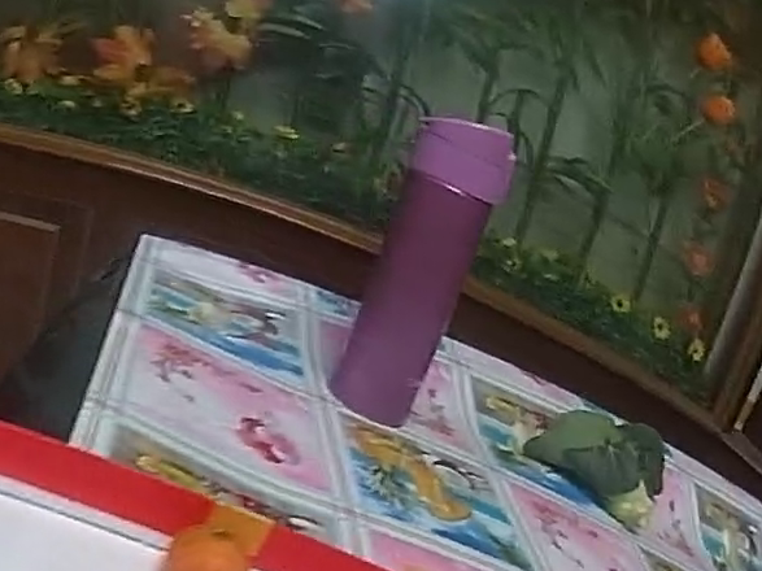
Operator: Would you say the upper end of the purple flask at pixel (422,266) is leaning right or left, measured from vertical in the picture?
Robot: Right.
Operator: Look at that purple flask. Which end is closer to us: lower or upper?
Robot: The upper end.
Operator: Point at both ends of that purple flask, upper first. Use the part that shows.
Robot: (475,115) and (359,416)
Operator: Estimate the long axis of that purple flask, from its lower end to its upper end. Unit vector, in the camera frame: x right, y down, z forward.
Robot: [0.40, -0.90, -0.18]
